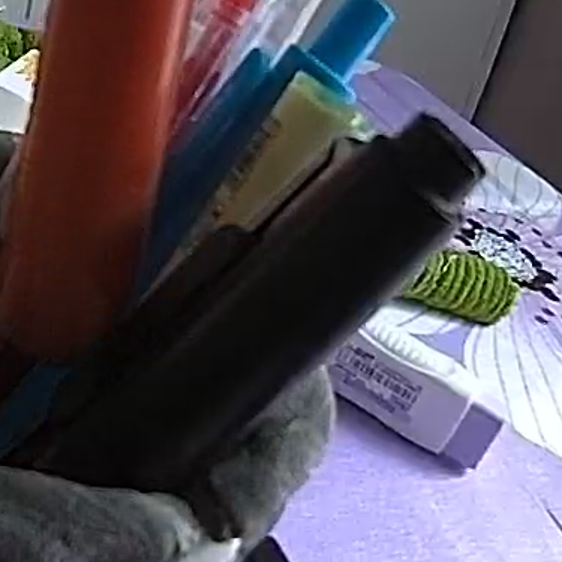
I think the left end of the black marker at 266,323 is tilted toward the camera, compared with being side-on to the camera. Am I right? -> no
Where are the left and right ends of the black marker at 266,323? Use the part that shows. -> 67,505 and 454,133
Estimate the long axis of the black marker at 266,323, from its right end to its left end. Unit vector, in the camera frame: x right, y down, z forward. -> [-0.71, 0.69, 0.14]
